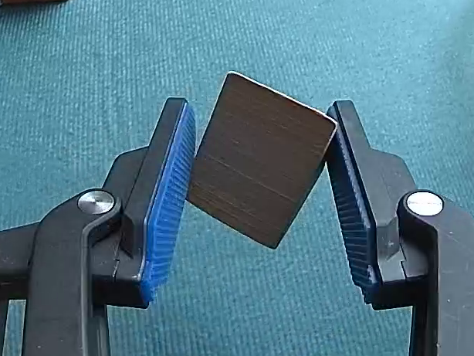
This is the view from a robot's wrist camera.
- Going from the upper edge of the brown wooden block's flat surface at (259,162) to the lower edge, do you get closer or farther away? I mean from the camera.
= farther away
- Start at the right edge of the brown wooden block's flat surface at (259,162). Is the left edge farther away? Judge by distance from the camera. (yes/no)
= yes
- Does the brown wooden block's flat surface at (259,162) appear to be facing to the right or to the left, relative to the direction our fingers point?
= to the left
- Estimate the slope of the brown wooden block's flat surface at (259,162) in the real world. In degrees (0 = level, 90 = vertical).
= 50°
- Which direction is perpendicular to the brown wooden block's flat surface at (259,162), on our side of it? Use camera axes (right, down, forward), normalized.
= x=-0.36, y=0.33, z=-0.87
